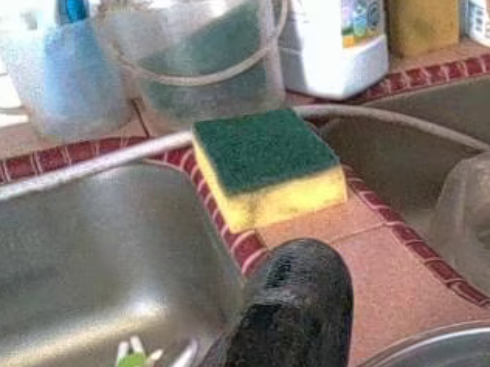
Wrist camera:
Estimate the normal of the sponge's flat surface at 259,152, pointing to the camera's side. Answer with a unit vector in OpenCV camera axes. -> [-0.17, -0.84, -0.51]
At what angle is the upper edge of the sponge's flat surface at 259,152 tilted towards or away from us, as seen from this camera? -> Away by 61°
